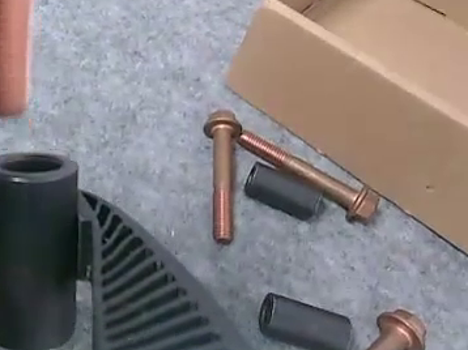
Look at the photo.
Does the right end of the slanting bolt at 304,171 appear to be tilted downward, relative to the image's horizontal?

Yes

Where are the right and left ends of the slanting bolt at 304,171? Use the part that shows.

374,212 and 239,134

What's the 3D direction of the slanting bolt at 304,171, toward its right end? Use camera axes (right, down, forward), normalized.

x=0.84, y=0.52, z=-0.15

